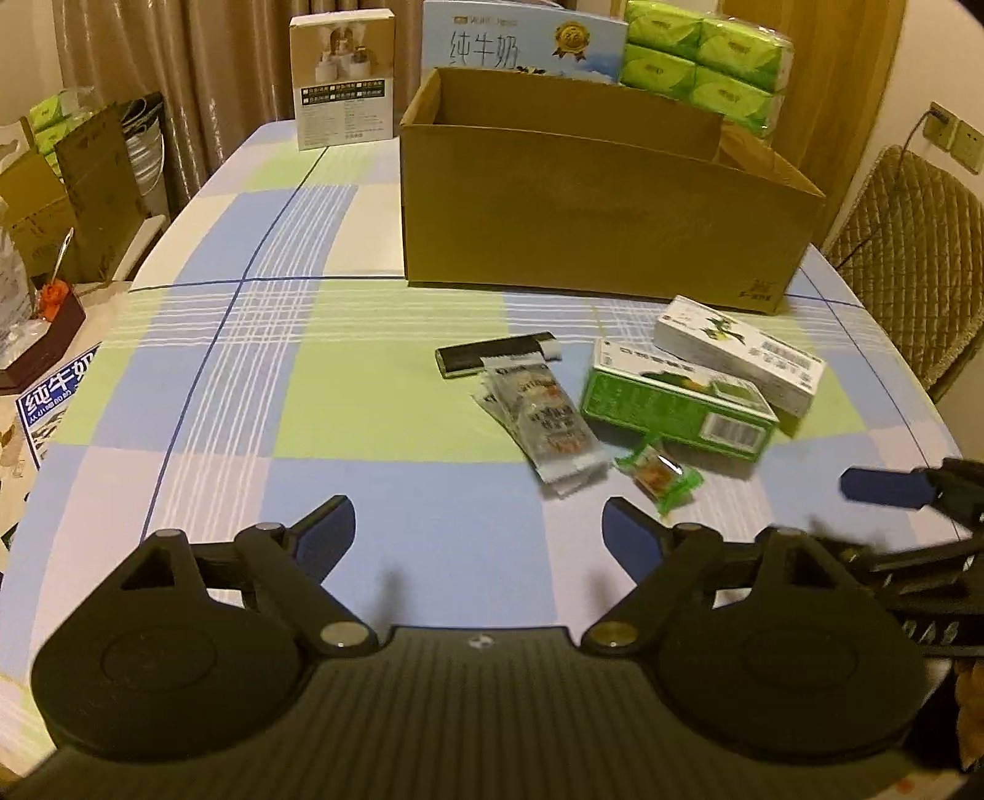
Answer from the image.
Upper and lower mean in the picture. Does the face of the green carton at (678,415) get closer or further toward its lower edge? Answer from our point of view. further
